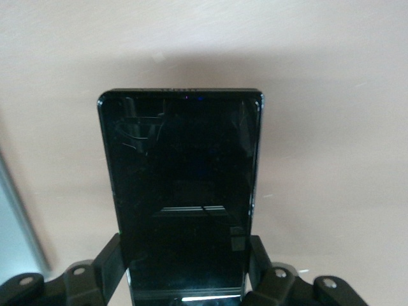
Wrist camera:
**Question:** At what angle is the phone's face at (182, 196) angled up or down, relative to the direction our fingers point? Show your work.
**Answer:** Normal (right, down, forward): [-0.01, 0.38, -0.93]
Fingers: [0.00, -0.11, 0.99]
Result: down by 16 deg

